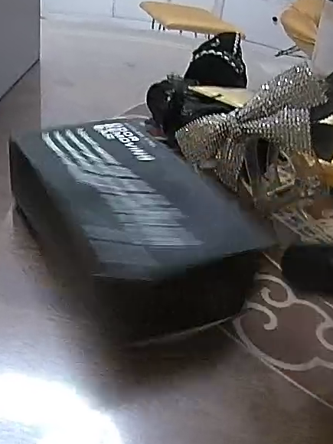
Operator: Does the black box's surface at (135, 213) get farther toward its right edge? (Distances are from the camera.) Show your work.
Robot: Normal (right, down, forward): [0.17, -0.81, -0.57]
Result: Yes
